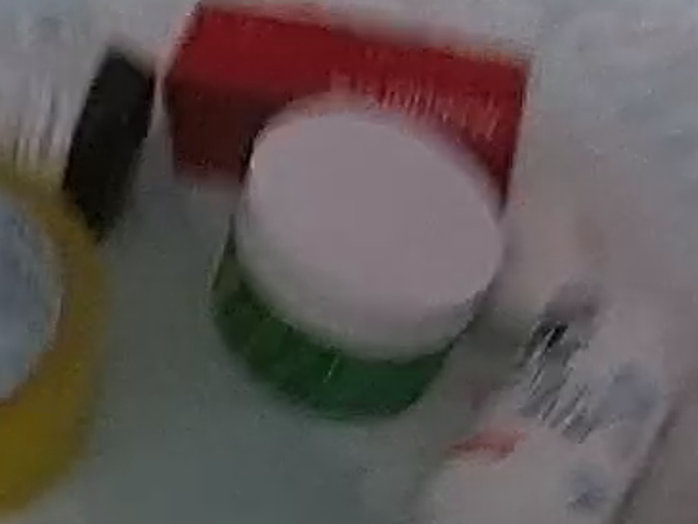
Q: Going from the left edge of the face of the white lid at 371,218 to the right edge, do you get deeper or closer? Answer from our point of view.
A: Deeper
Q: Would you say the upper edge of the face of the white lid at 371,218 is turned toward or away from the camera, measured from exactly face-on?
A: Away
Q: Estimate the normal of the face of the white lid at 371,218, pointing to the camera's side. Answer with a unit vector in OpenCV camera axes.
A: (0.29, -0.56, -0.78)
